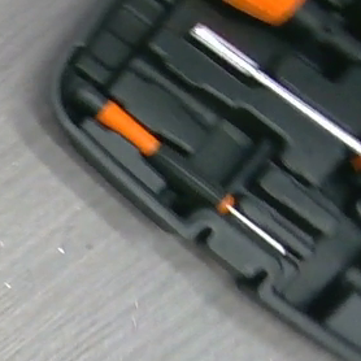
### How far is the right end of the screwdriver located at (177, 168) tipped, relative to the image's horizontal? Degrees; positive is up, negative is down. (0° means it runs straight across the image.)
-39

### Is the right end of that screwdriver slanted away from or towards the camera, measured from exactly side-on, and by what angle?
12 degrees away

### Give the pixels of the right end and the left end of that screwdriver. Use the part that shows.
(286, 256) and (78, 90)

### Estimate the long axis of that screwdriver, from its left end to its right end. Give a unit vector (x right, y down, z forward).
x=0.72, y=0.65, z=0.22

